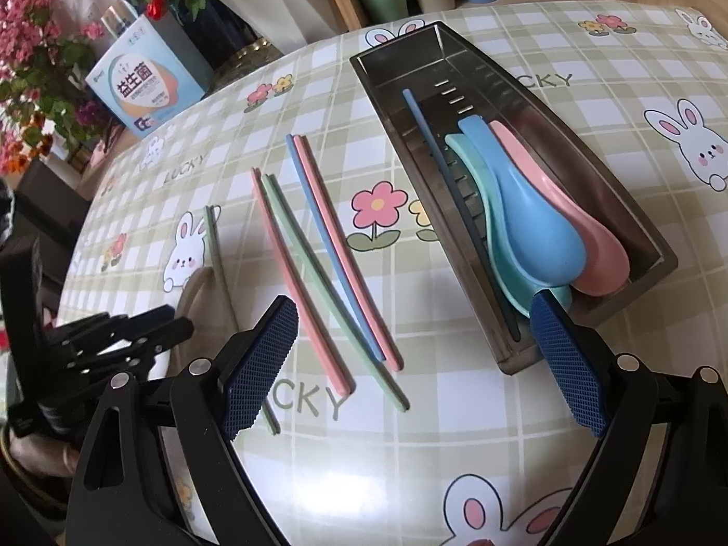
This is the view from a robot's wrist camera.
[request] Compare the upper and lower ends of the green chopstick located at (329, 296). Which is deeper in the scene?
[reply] The upper end.
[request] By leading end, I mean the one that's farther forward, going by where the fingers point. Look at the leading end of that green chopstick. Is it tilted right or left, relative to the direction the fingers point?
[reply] Left.
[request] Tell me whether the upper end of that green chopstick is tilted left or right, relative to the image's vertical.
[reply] Left.
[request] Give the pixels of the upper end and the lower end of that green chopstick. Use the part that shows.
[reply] (265, 173) and (405, 411)
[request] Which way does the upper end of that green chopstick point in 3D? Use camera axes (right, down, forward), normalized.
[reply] (-0.49, -0.71, 0.50)
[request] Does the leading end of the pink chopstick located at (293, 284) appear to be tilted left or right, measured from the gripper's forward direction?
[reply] Left.
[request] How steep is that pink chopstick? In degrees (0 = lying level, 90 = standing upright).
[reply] 1°.
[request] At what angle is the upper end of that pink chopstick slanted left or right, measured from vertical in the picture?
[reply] 23° left.
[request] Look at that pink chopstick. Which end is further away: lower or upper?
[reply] The upper end.
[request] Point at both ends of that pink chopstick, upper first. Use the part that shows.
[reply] (251, 168) and (347, 395)
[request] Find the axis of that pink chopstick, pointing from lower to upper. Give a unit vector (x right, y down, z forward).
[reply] (-0.45, -0.75, 0.49)
